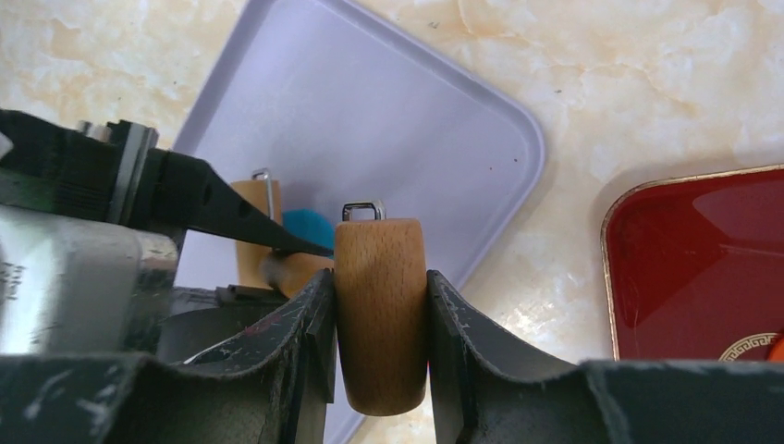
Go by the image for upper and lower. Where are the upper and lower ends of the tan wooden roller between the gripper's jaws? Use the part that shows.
(378, 219) and (388, 415)

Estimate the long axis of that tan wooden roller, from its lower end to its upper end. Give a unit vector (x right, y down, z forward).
[-0.05, -1.00, -0.06]

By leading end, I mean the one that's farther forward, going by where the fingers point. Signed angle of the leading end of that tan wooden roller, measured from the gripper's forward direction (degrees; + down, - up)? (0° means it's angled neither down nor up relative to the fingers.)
-44

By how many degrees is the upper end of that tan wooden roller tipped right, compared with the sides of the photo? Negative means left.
-3

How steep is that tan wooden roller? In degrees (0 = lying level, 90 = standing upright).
1 deg

